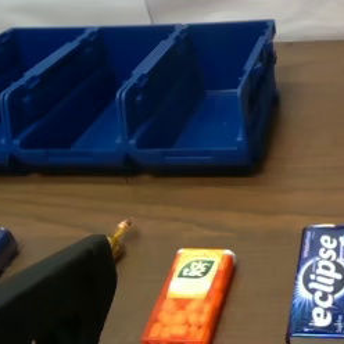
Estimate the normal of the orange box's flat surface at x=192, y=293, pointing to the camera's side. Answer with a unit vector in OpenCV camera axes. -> [-0.24, -0.76, -0.60]
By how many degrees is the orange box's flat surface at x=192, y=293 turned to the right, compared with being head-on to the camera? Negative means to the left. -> -17
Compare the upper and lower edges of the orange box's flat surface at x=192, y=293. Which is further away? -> Upper
